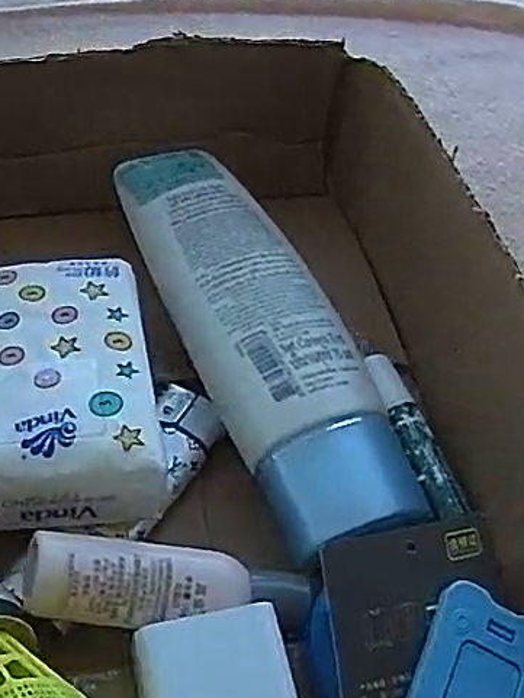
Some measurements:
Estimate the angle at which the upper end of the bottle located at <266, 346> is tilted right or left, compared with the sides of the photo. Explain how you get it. Ends: upper <140, 151>; lower <375, 551>
Result: Left by 30 degrees
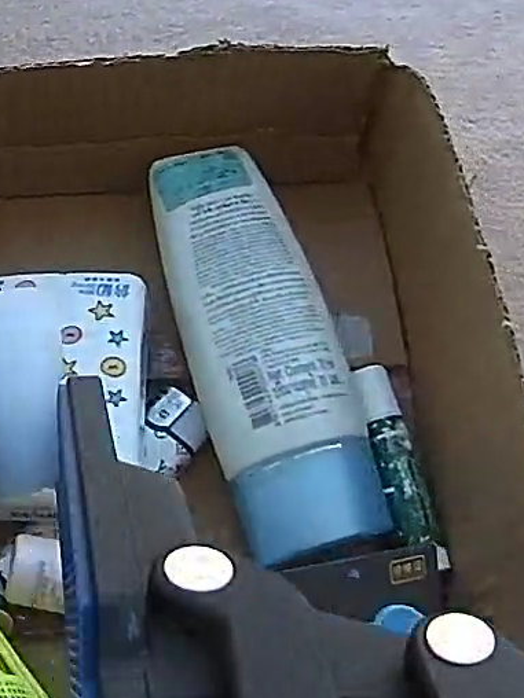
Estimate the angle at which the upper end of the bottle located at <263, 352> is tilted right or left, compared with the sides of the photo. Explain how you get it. Ends: upper <193, 148>; lower <324, 558>
Result: Left by 18 degrees
